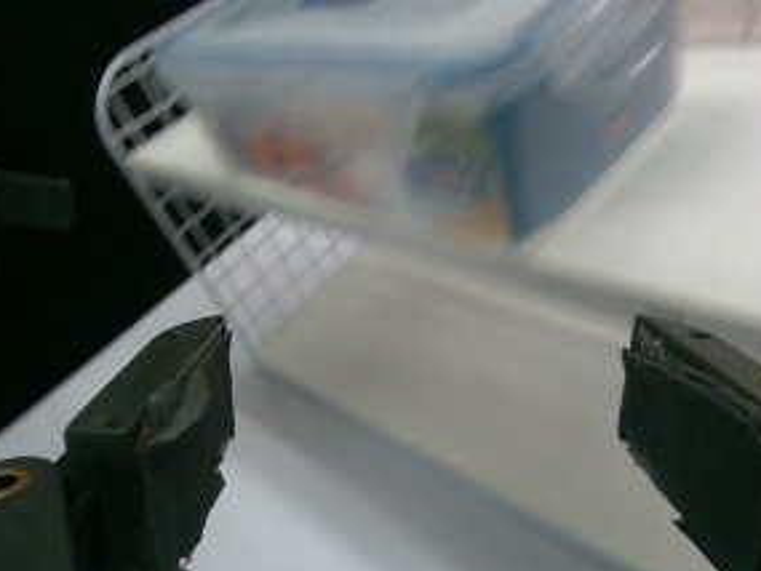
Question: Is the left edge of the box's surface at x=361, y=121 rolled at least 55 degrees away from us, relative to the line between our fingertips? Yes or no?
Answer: No.

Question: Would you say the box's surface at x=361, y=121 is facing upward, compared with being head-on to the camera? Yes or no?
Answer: No.

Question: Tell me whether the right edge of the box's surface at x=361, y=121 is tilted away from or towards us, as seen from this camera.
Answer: Towards.

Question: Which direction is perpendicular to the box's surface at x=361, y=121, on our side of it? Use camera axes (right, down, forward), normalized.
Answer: (-0.63, 0.68, -0.39)

